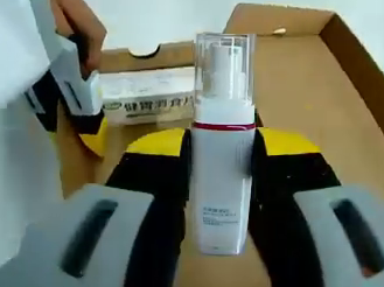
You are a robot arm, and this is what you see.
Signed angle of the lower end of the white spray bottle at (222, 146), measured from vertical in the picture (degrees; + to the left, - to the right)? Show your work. Ends: lower (220, 254); upper (222, 34)
Result: 1
